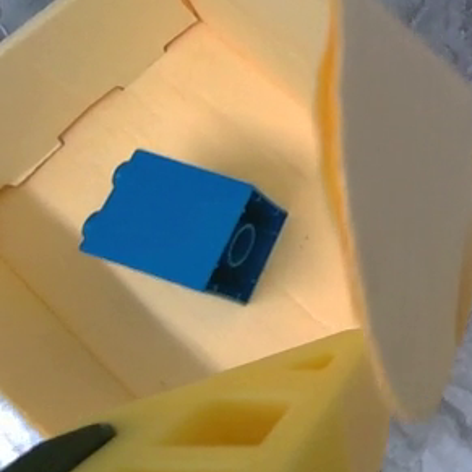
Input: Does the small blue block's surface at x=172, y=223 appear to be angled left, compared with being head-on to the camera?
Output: yep
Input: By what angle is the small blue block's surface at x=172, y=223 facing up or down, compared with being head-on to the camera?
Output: 16° up
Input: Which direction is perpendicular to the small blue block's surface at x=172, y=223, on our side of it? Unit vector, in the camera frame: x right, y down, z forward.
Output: x=-0.36, y=-0.22, z=-0.91
